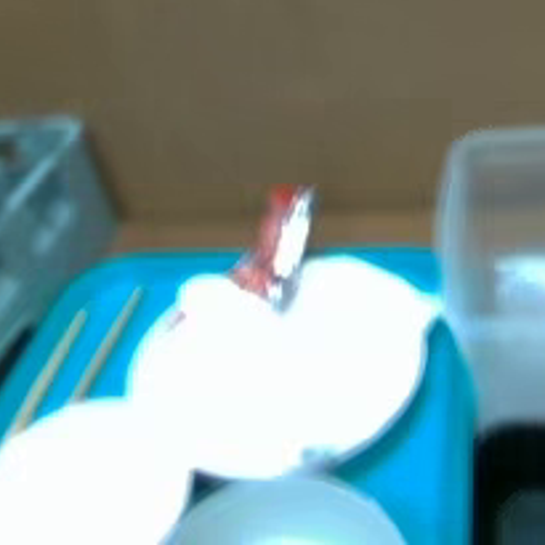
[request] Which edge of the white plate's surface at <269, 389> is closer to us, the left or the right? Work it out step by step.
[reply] Normal (right, down, forward): (-0.16, -0.80, -0.58)
Result: the right edge
